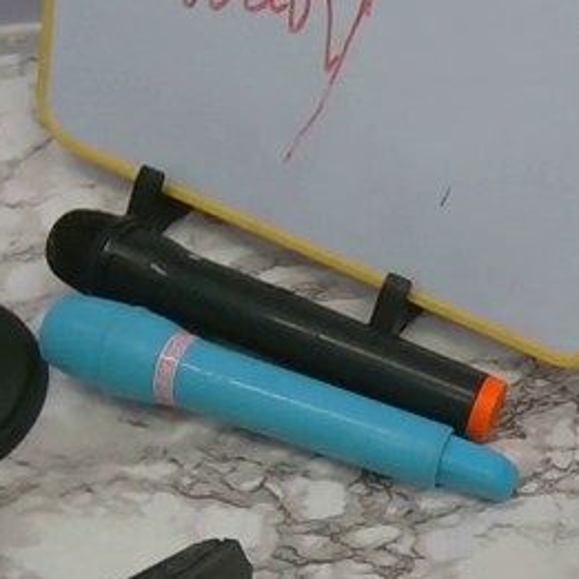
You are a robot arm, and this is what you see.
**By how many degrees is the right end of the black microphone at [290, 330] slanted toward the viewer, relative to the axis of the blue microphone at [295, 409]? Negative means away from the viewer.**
2

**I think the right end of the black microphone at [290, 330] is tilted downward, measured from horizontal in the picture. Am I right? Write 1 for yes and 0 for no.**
1

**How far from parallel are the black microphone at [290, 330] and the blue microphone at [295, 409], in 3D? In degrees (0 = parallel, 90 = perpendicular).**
4 deg.

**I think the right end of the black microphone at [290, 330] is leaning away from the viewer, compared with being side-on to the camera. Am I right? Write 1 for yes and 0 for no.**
0

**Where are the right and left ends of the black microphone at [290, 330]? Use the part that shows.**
[498, 415] and [50, 232]

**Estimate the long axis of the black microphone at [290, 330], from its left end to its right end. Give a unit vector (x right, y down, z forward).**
x=0.87, y=0.34, z=-0.34

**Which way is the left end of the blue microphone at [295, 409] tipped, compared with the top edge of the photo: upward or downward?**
Up.

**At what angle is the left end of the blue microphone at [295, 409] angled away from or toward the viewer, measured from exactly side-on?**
16 deg away.

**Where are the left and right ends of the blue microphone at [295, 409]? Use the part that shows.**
[42, 323] and [517, 485]

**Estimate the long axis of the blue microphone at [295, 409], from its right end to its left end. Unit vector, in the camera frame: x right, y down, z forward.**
x=-0.91, y=-0.30, z=0.30

